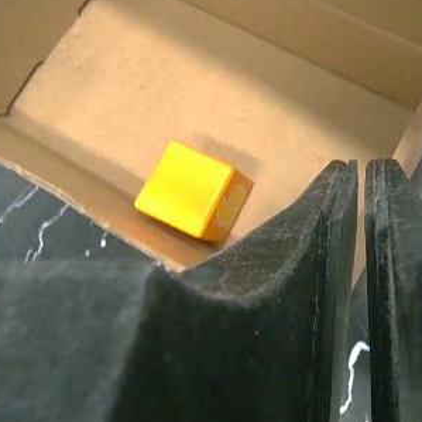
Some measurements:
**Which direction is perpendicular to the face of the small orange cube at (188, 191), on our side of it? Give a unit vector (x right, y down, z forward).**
(-0.29, -0.16, -0.94)

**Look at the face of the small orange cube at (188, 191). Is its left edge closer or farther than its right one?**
Farther

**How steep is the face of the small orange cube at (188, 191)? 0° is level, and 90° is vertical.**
1 degree

